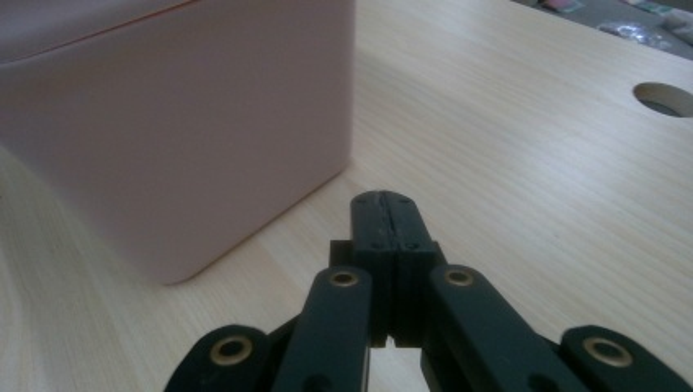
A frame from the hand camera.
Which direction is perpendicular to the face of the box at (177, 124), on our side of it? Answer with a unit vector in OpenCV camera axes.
x=0.69, y=0.54, z=-0.49
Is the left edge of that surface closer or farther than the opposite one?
Closer.
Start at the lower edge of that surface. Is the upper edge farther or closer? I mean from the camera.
Closer.
